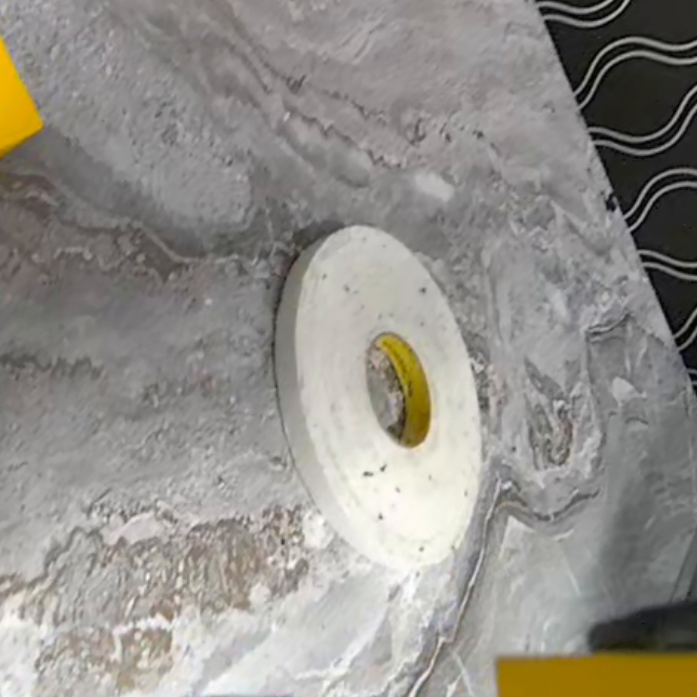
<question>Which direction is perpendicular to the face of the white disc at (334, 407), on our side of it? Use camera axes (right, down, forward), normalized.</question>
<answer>x=0.80, y=-0.24, z=-0.55</answer>
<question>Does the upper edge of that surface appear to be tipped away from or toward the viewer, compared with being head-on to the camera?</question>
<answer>Away.</answer>
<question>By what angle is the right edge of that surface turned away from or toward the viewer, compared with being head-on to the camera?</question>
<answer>54° away.</answer>
